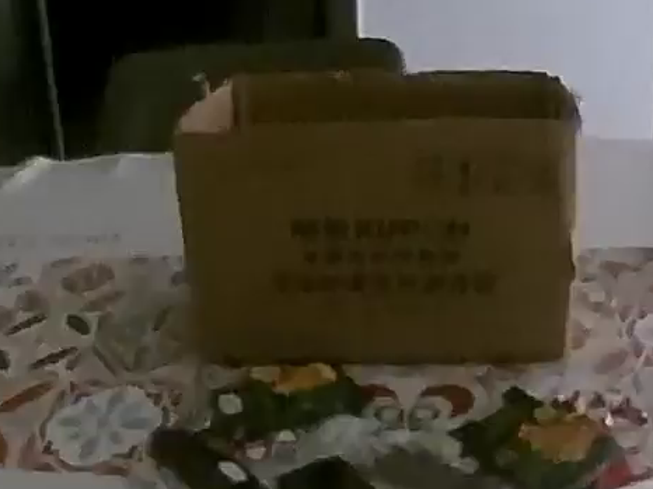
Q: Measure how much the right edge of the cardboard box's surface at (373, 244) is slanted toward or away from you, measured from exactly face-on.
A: toward me by 6 degrees
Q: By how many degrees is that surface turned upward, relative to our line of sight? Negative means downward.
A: -24
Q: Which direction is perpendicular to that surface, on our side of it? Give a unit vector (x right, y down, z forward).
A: x=-0.15, y=0.41, z=-0.90
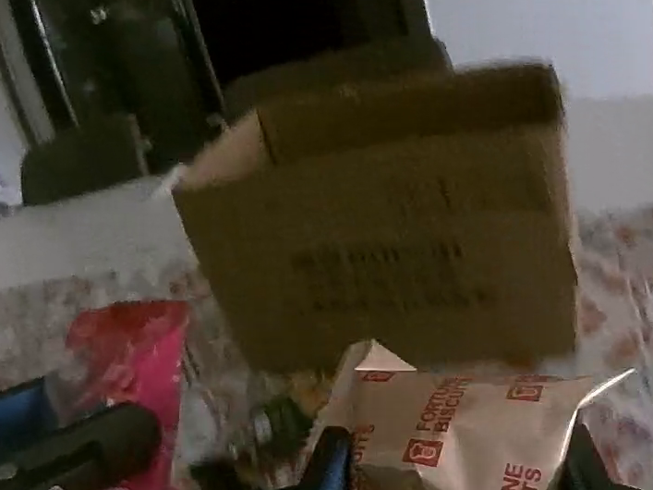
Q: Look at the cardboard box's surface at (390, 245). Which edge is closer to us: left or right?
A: the right edge
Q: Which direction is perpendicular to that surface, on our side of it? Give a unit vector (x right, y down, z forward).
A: x=-0.28, y=0.55, z=-0.78
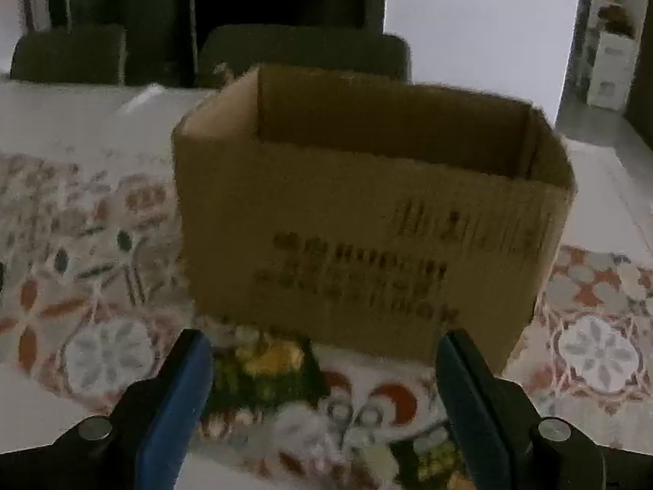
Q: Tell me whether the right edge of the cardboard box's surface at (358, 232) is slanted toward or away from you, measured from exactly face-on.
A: toward me
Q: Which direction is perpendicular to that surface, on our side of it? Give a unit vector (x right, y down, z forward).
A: x=-0.26, y=0.59, z=-0.76
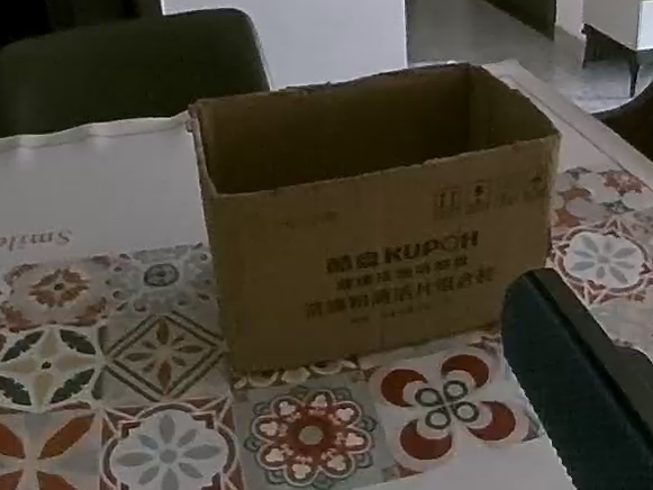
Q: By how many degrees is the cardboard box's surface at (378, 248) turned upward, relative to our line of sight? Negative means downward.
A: -37
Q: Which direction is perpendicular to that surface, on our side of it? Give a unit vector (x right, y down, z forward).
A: x=0.22, y=0.57, z=-0.79
